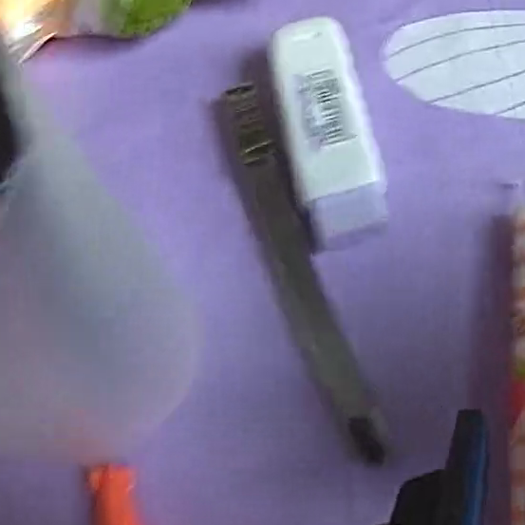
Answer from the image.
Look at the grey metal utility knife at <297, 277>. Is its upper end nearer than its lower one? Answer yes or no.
No
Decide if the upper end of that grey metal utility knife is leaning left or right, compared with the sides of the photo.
Left
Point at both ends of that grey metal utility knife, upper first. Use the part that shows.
<236, 85> and <376, 464>
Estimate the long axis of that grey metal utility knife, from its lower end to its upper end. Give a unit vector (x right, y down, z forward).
(-0.31, -0.87, 0.40)
